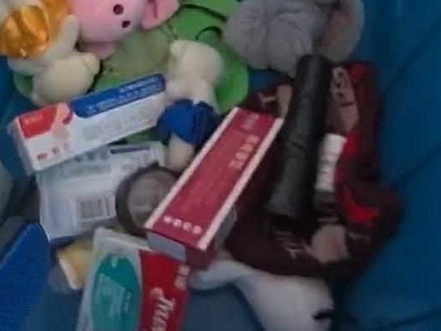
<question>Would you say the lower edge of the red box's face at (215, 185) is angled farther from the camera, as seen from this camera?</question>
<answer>no</answer>
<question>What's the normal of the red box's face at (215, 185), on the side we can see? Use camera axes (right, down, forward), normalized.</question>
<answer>[0.00, -0.72, -0.70]</answer>
